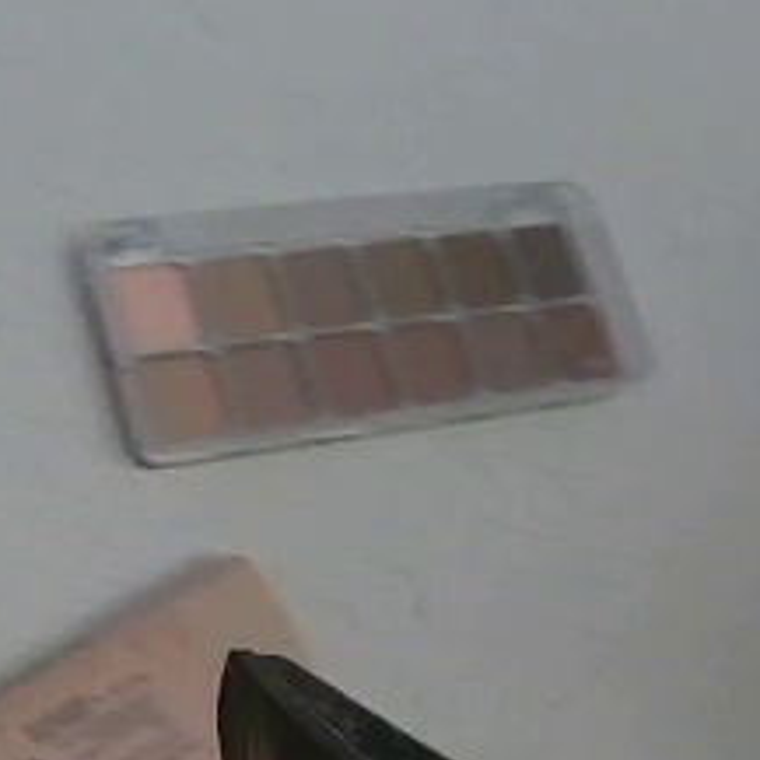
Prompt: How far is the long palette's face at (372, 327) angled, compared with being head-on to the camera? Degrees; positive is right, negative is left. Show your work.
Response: Normal (right, down, forward): (0.52, -0.37, -0.77)
Result: 34

